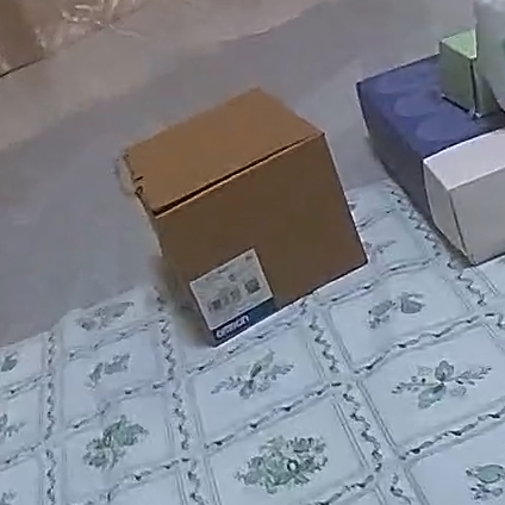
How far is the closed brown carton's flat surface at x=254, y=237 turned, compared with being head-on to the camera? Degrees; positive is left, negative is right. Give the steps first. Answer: Normal (right, down, forward): (0.26, 0.31, -0.91)
Result: -16
